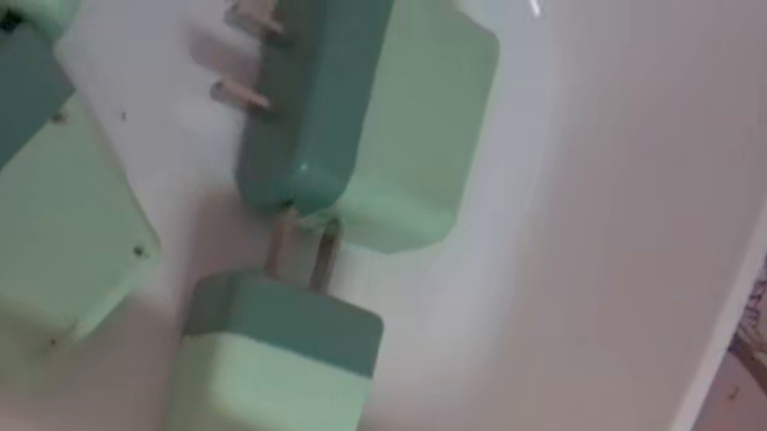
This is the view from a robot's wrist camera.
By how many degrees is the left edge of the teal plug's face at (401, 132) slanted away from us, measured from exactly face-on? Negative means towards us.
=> -38
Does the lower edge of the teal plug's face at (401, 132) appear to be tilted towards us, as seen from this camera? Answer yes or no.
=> yes
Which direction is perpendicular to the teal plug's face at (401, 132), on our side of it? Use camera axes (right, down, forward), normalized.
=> [0.60, -0.13, -0.79]
